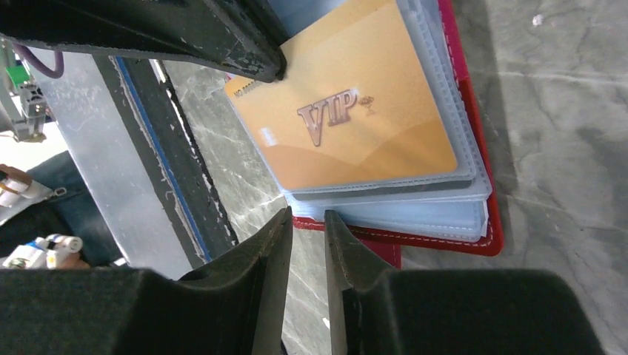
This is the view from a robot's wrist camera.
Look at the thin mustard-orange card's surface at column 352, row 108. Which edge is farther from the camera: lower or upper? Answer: lower
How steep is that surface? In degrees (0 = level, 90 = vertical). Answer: 11 degrees
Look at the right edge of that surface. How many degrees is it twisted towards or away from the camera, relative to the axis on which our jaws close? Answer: 33 degrees towards
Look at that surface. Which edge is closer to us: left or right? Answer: right
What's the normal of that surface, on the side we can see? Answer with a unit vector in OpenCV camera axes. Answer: [-0.56, 0.54, -0.63]
